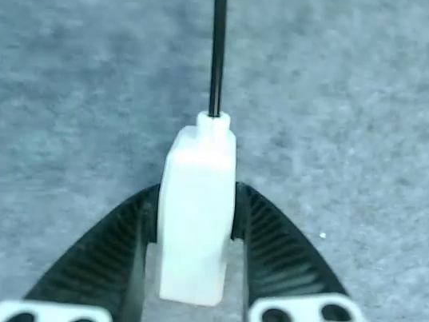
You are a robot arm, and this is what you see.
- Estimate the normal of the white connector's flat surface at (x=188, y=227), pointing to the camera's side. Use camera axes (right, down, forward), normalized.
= x=-0.06, y=0.25, z=-0.97
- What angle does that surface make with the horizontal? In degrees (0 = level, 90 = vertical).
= 11 degrees
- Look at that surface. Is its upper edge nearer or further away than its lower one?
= nearer
